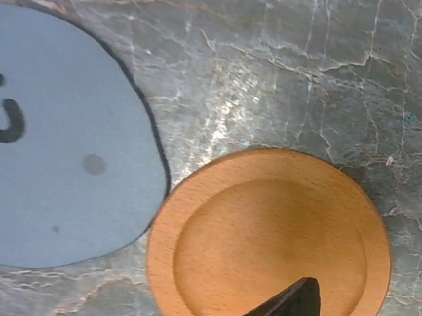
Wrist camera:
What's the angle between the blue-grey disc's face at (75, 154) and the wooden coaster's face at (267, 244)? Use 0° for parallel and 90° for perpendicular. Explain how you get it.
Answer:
Normal (right, down, forward): x=-0.22, y=0.12, z=-0.97
Other normal: x=-0.21, y=0.11, z=-0.97
Result: 1 degree
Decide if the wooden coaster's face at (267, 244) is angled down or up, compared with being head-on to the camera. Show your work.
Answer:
Normal (right, down, forward): x=-0.21, y=0.11, z=-0.97
Result: down
